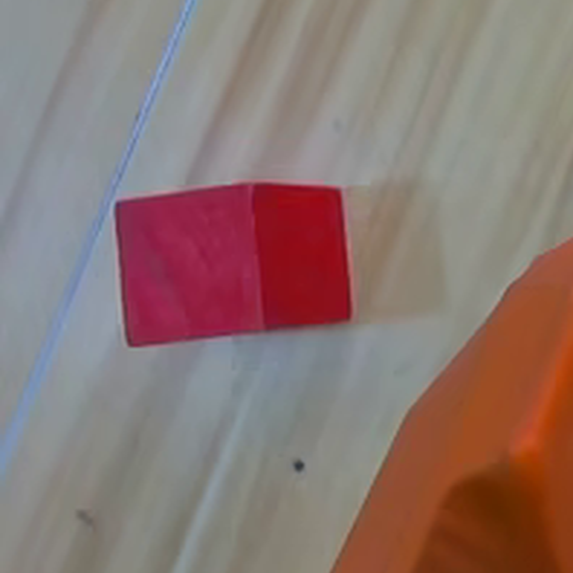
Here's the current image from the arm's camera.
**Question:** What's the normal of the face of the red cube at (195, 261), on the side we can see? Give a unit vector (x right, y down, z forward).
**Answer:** x=-0.58, y=0.06, z=-0.81

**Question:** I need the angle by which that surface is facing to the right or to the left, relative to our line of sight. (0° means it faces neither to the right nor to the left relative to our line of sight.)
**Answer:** To the left by 39 deg.

